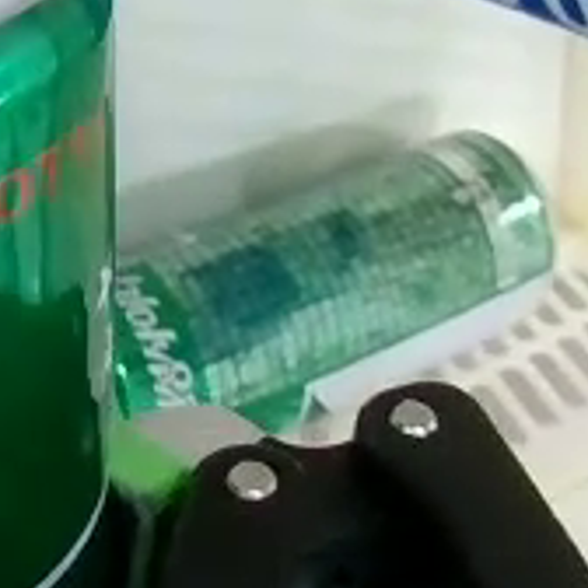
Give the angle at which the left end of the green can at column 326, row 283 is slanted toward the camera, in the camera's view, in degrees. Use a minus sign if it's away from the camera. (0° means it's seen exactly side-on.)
33
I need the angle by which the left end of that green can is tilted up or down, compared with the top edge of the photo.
down by 24°
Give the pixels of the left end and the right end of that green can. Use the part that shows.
column 111, row 373 and column 538, row 184
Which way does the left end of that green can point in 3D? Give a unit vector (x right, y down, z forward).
(-0.80, 0.33, -0.51)
